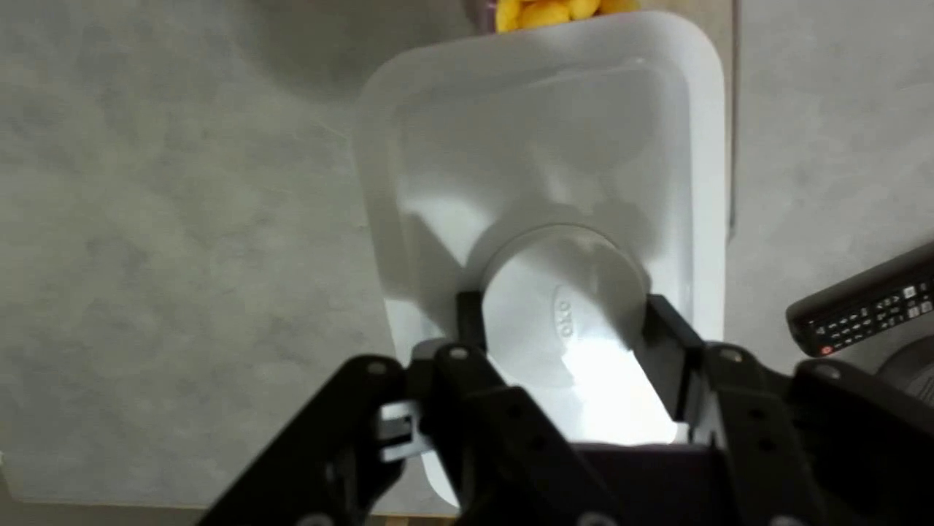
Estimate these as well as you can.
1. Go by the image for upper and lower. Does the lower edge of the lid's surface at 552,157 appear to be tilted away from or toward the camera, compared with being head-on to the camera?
away
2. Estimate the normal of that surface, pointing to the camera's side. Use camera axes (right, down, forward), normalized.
(0.05, 0.36, -0.93)
